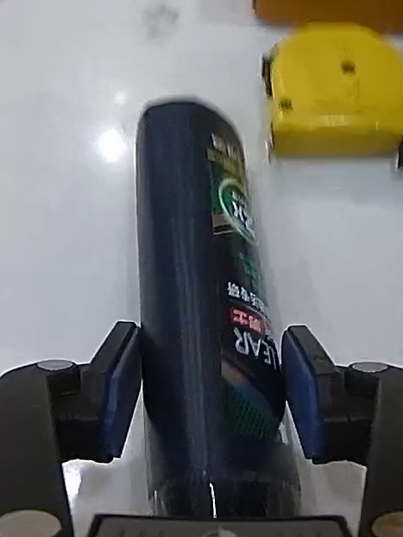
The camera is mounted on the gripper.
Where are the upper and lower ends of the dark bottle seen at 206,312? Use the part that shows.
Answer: 182,100 and 232,523
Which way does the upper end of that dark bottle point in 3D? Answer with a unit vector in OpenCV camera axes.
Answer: [-0.10, -0.83, 0.56]
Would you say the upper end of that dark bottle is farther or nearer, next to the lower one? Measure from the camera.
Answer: Farther
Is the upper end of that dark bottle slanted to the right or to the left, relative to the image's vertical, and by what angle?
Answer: 7 degrees left
